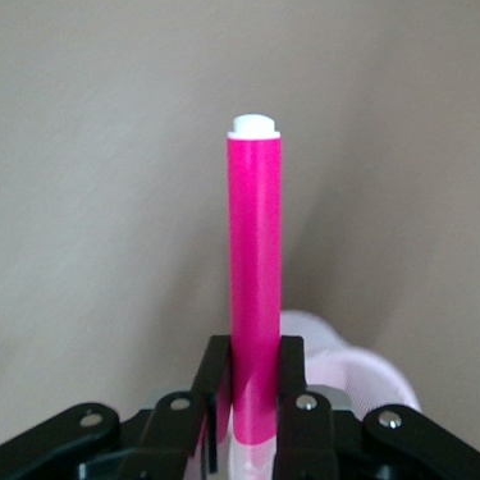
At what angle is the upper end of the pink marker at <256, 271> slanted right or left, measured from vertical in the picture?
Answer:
1 degree left
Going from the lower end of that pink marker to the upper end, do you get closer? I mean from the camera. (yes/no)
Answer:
yes
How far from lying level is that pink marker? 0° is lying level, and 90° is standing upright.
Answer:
10 degrees
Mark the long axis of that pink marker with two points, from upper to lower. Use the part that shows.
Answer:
<254, 115> and <258, 445>
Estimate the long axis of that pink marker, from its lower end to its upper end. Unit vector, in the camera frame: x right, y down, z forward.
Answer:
[-0.02, -0.96, -0.27]
